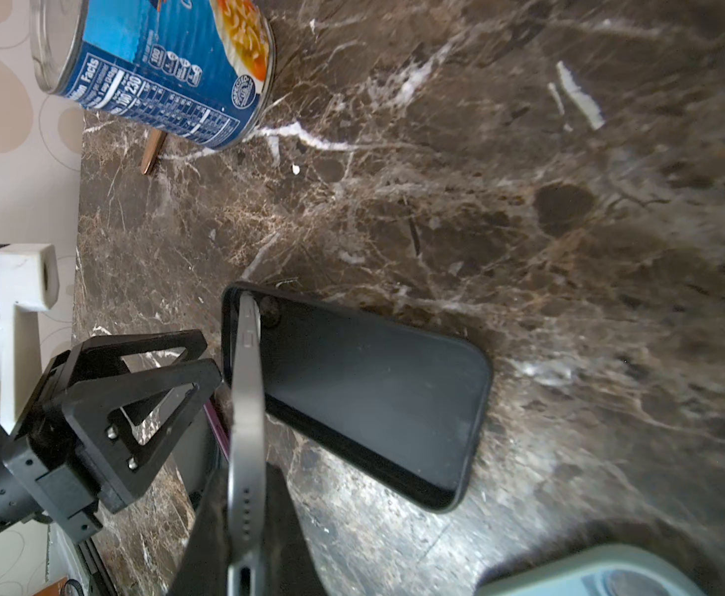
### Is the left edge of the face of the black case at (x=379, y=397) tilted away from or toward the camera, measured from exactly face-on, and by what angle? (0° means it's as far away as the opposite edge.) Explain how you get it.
Normal (right, down, forward): x=-0.43, y=0.03, z=-0.90
Result: Away by 25°

